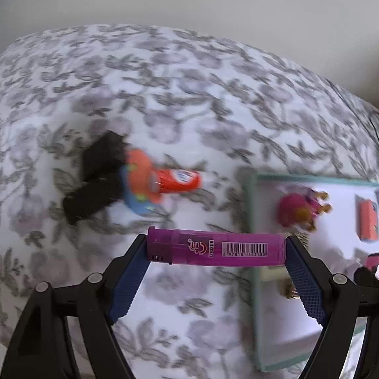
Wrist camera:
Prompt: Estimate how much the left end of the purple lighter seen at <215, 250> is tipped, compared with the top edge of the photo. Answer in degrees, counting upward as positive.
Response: 4

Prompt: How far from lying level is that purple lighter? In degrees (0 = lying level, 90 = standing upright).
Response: 8 degrees.

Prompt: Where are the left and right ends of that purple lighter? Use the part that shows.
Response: <146, 242> and <285, 251>

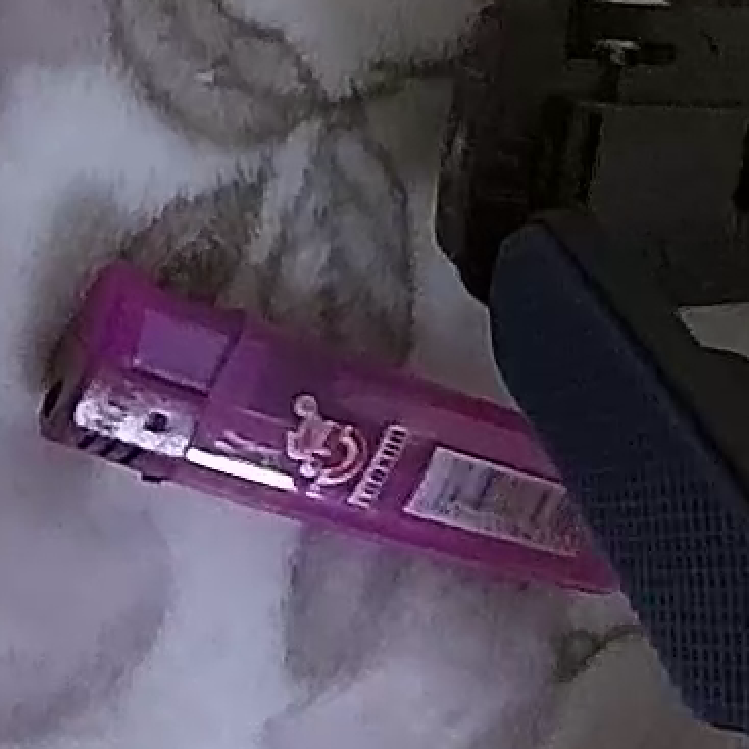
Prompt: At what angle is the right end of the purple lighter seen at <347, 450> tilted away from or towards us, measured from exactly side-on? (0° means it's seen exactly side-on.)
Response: 32 degrees away.

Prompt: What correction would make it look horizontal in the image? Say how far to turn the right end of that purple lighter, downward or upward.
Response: Turn it 20 degrees up.

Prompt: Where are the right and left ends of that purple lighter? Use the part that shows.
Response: <634, 544> and <63, 336>

